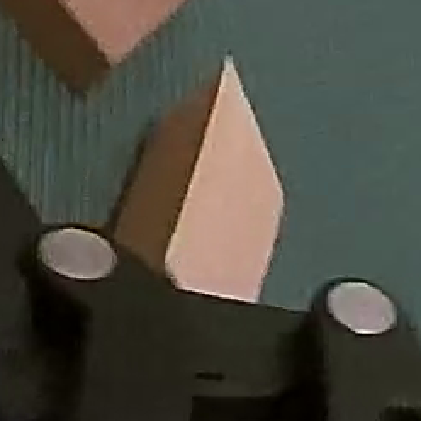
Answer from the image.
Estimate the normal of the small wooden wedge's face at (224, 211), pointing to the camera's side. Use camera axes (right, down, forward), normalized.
[0.92, 0.07, -0.38]

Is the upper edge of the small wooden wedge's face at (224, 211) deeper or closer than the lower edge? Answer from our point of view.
Closer.

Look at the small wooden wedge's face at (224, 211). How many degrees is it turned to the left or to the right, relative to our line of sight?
69 deg to the right.

